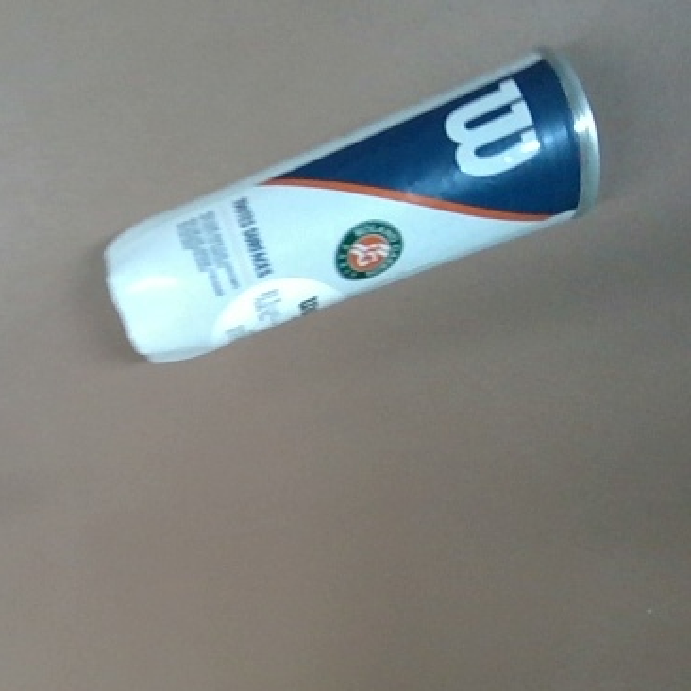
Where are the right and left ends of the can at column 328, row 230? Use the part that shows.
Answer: column 594, row 121 and column 118, row 315
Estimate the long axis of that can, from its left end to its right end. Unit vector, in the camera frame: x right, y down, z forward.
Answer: (0.94, -0.33, 0.03)
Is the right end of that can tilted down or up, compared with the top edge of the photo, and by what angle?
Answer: 22° up
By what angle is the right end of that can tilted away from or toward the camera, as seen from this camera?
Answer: 4° away
